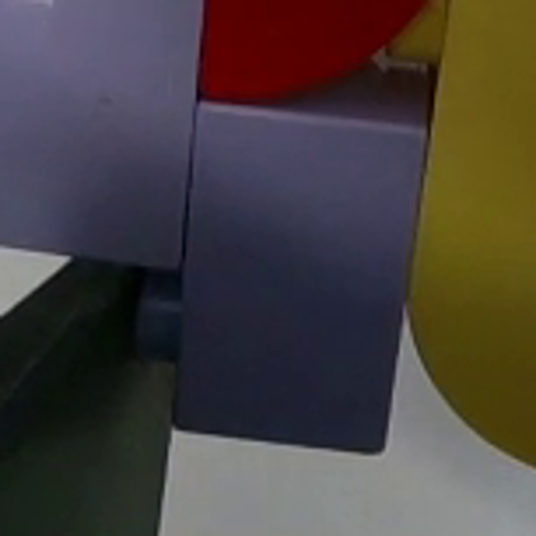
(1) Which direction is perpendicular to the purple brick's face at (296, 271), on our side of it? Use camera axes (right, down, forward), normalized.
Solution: (-0.14, 0.47, -0.87)
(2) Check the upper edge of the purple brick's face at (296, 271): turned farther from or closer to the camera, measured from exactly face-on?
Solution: Closer to the camera.
